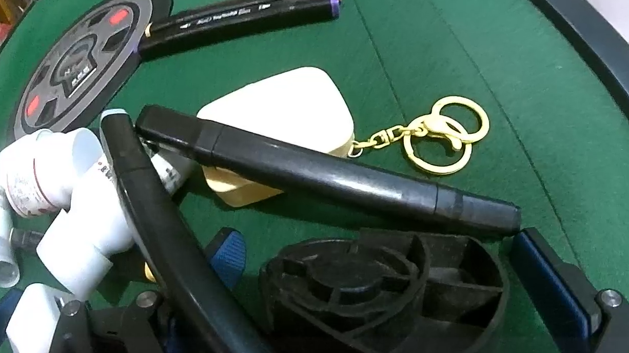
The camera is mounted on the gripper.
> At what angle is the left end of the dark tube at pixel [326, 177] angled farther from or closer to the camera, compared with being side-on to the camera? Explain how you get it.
Ends: left [138, 114]; right [520, 225]
Axis, right to left (right, down, forward): x=-0.96, y=-0.28, z=0.07
Result: farther by 3 degrees
